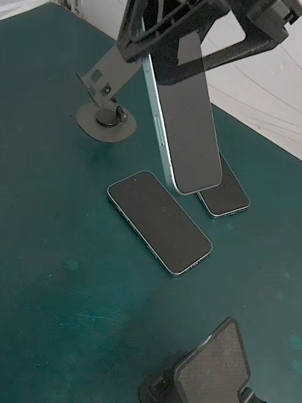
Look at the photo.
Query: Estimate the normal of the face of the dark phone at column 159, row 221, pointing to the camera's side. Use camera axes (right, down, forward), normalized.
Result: (0.15, -0.61, -0.78)
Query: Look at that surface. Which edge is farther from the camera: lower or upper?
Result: The upper edge.
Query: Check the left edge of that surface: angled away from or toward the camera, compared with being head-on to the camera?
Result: Toward.
